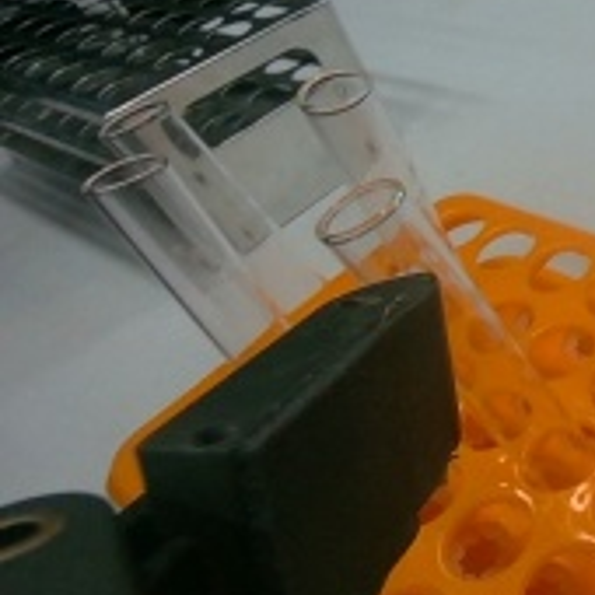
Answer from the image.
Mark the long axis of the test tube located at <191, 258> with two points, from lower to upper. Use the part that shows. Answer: <258, 344> and <117, 162>
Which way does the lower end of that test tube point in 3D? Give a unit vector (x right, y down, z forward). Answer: [0.46, 0.77, 0.43]
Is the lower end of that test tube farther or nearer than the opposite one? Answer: farther
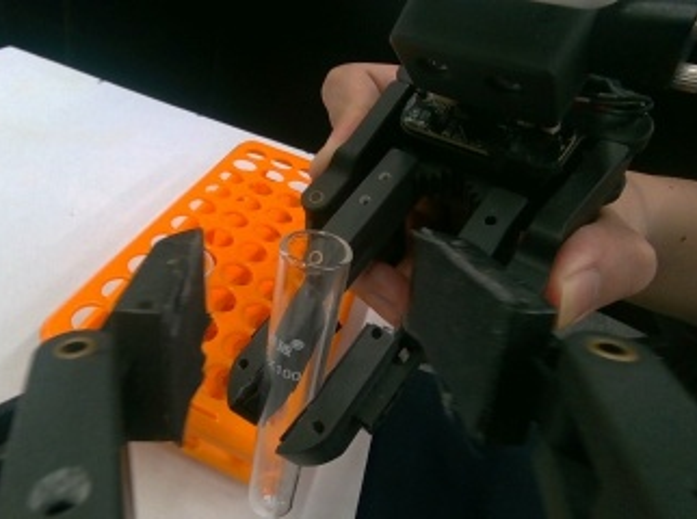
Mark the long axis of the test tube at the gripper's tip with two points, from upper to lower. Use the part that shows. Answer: <324, 231> and <258, 515>
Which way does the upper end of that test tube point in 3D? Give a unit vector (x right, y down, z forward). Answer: [0.23, -0.87, -0.44]
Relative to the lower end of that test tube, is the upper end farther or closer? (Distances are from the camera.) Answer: closer
